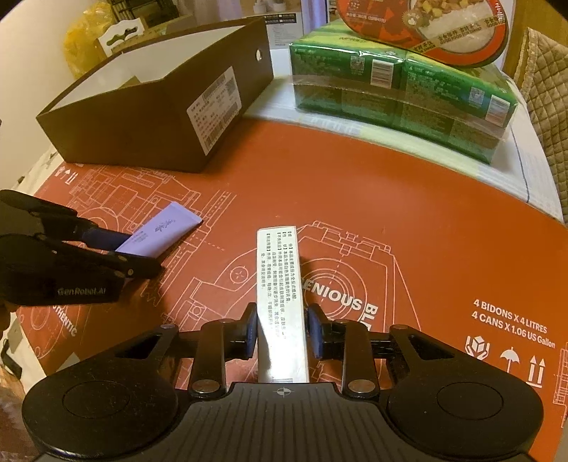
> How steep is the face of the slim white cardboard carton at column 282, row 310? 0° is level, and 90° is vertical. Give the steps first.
Normal (right, down, forward): [-0.07, -0.60, -0.80]
Up: [-0.10, -0.57, -0.81]
Result: 2 degrees.
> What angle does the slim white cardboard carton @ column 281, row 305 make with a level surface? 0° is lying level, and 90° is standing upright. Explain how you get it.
Ends: lower column 285, row 383; upper column 277, row 226
Axis, upper to lower (right, down, forward): [0.05, 0.80, -0.60]
Up: [-0.10, -0.57, -0.81]
Result: 2 degrees.
